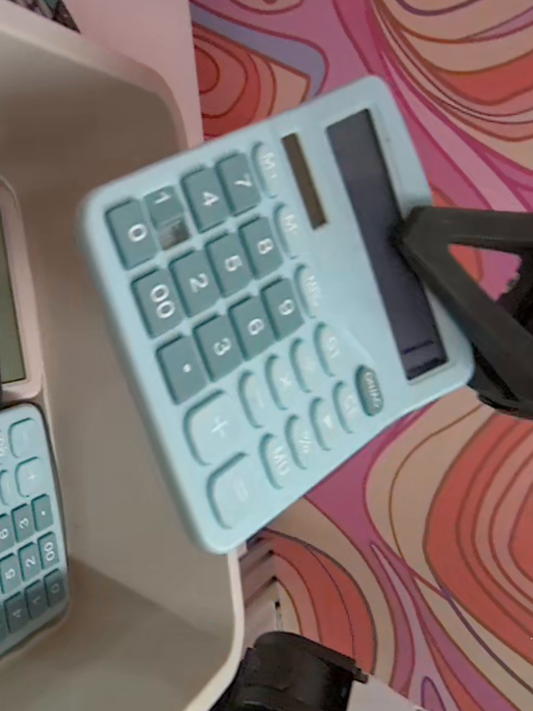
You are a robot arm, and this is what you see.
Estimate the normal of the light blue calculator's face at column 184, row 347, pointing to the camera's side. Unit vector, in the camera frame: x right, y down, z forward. x=0.67, y=-0.13, z=-0.73
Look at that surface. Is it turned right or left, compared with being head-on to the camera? right
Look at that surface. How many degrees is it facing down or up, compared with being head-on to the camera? 11° up
